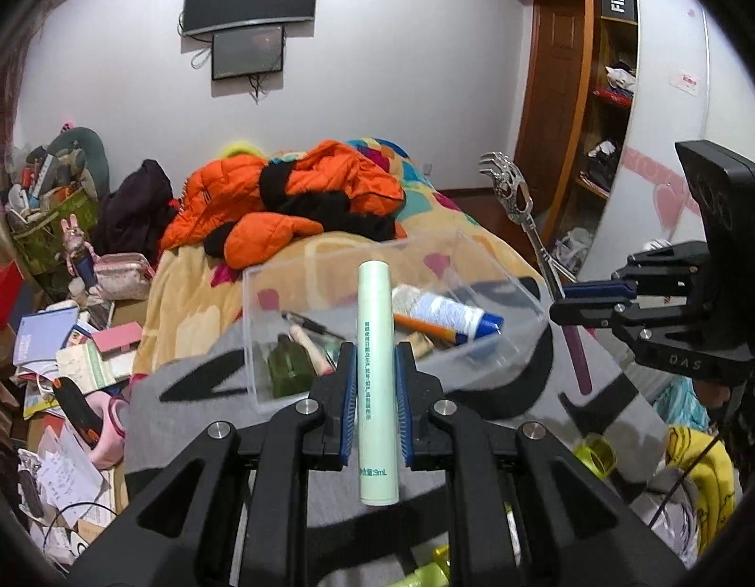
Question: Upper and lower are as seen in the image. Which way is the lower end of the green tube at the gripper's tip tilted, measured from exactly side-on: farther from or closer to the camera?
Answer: closer

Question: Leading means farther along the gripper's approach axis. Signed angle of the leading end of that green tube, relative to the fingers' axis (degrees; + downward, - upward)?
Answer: -43

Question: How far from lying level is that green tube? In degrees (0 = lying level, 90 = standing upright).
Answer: 18°

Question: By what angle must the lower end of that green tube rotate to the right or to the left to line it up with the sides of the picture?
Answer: turn it 1° left

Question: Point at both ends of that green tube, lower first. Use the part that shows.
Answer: (379, 506) and (374, 260)

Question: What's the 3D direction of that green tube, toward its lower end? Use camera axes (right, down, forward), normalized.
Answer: [0.02, 0.88, -0.48]

